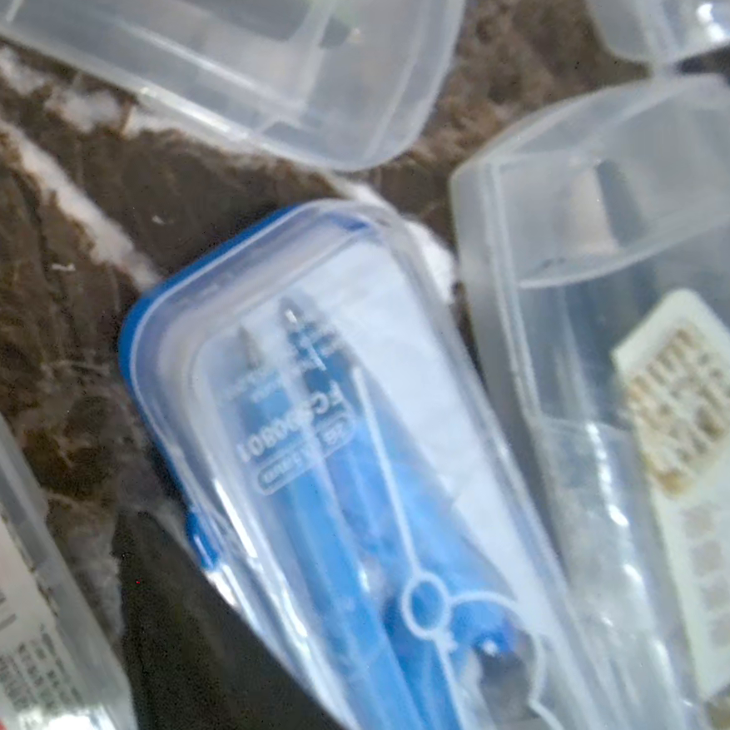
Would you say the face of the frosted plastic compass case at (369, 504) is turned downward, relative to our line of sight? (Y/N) Y
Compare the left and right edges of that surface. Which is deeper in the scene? right
